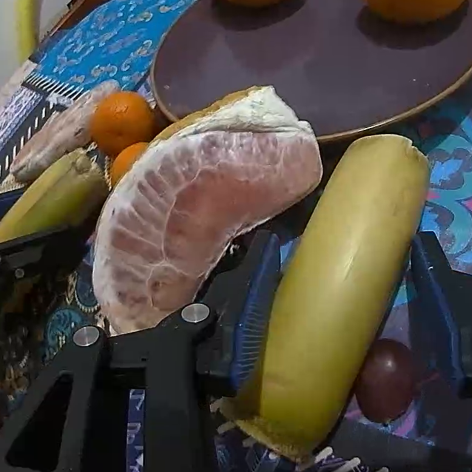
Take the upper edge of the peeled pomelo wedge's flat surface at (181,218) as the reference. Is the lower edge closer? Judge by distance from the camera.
No
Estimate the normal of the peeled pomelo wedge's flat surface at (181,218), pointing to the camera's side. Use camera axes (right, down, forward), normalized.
(-0.05, 0.23, -0.97)
